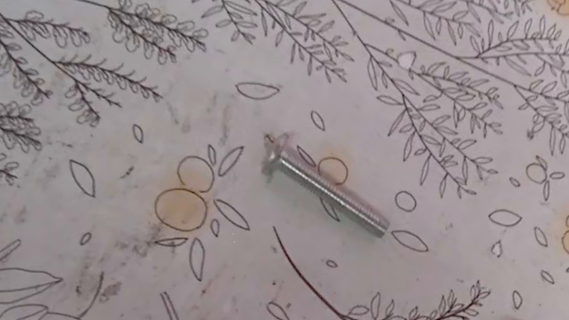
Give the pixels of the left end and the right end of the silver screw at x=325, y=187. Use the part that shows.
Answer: x=260, y=143 and x=387, y=230
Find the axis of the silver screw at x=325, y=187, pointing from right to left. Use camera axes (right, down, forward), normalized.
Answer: x=-0.84, y=-0.54, z=0.07
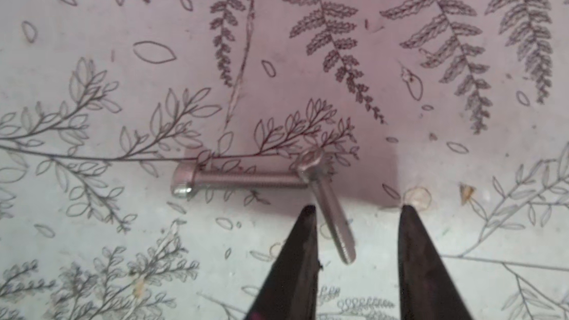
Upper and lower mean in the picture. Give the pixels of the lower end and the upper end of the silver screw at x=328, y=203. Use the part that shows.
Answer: x=354, y=261 and x=305, y=151
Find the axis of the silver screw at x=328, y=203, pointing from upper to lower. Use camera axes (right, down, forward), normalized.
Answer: x=0.42, y=0.78, z=0.46
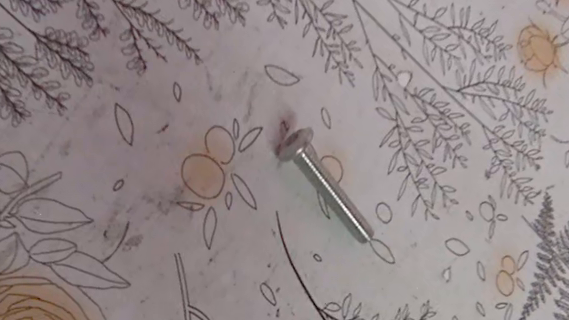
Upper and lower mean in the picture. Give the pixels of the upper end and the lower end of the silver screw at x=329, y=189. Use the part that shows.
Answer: x=288, y=136 and x=369, y=242
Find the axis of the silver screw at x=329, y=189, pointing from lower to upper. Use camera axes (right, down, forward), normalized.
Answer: x=-0.62, y=-0.73, z=-0.30
